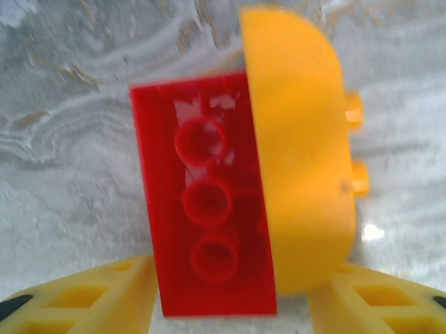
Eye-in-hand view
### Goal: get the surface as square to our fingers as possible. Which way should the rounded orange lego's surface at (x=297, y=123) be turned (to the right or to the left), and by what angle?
turn it right by 2°

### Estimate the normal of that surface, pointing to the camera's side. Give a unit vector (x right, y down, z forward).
x=-0.07, y=0.11, z=-0.99

